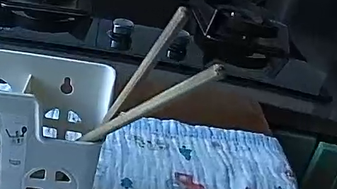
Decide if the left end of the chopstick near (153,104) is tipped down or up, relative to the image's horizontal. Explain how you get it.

Ends: left (81,141); right (224,66)
Result: Down

